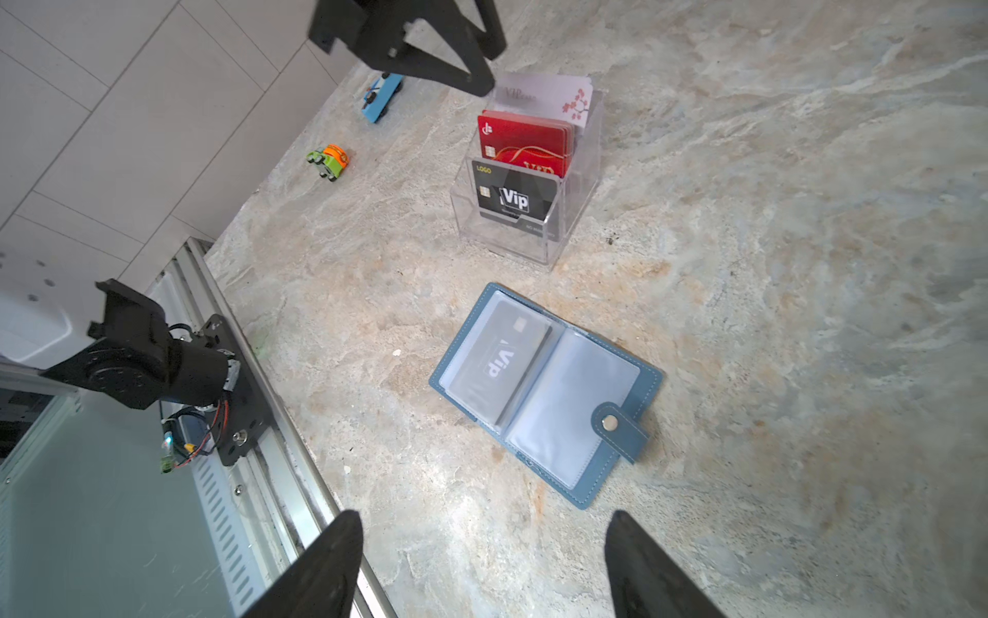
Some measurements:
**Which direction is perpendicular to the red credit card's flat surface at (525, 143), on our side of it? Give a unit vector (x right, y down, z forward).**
[-0.61, 0.57, -0.55]

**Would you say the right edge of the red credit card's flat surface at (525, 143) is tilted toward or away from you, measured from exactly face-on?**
Toward me.

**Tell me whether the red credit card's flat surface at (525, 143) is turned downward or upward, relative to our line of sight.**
Downward.

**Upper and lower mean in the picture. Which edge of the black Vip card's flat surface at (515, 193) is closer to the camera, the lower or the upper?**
The upper edge.

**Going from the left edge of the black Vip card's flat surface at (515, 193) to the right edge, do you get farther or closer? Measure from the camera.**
Closer.

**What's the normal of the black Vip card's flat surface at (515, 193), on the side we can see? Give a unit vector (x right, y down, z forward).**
[-0.60, 0.64, -0.48]

